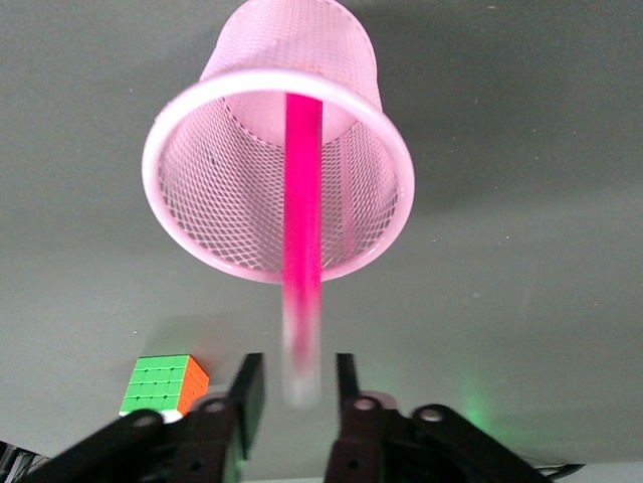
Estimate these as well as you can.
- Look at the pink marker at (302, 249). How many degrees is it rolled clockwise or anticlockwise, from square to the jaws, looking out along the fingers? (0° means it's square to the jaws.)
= 3° clockwise
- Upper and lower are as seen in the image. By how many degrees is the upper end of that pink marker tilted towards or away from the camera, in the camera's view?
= 17° towards the camera
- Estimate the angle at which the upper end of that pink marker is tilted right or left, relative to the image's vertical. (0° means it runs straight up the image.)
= 1° right
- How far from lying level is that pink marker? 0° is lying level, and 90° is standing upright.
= 33°
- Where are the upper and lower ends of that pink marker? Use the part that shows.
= (305, 93) and (299, 407)
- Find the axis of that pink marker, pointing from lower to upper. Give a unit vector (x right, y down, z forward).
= (0.03, -0.97, -0.23)
